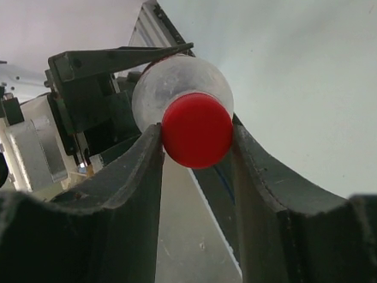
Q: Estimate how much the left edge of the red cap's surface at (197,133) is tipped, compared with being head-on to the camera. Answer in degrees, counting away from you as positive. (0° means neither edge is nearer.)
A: -2
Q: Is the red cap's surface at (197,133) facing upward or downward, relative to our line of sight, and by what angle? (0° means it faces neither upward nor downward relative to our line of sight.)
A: down by 8°
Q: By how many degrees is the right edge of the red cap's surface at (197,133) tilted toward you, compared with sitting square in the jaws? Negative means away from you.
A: -3
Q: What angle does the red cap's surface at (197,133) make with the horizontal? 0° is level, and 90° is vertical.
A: 58°
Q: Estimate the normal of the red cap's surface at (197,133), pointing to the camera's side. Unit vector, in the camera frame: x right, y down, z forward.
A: (0.01, 0.16, -0.99)
